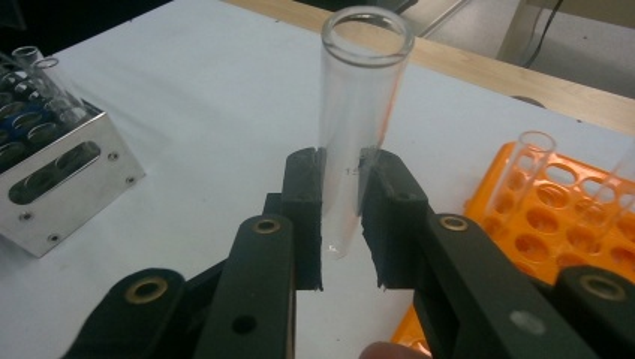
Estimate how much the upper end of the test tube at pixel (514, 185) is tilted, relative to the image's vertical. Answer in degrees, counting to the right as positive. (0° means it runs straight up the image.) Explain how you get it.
Ends: upper (542, 133); lower (487, 234)
Result: 28

